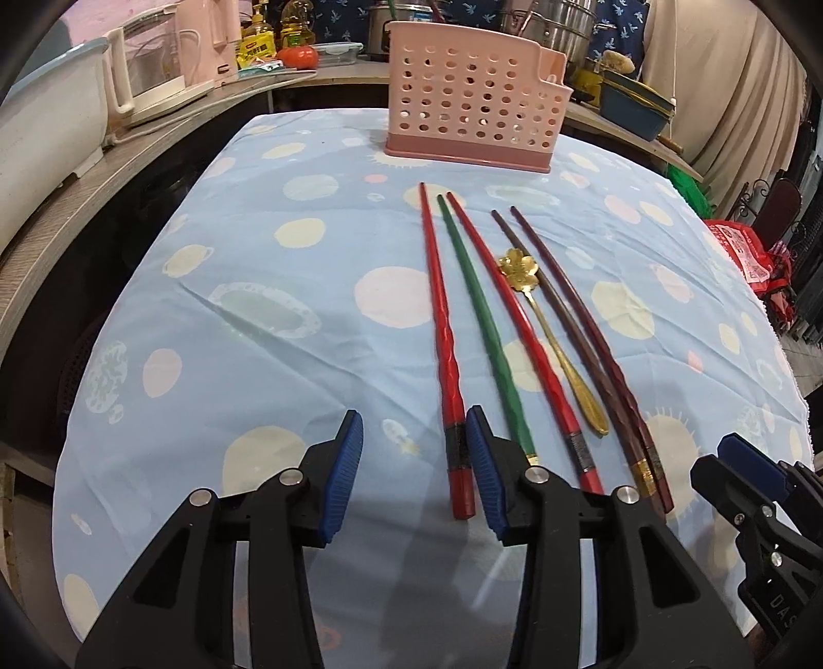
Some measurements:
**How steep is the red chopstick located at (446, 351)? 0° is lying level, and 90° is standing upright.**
0°

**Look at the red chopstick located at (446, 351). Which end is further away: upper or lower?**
the upper end

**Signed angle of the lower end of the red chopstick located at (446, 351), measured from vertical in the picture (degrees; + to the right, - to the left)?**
7

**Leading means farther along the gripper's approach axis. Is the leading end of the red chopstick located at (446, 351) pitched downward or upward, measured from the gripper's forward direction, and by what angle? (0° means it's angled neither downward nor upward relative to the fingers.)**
39° upward

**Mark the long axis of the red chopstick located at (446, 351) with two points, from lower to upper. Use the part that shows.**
(464, 519) and (421, 182)

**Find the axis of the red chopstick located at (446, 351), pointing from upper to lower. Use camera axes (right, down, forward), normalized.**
x=0.05, y=0.82, z=-0.57

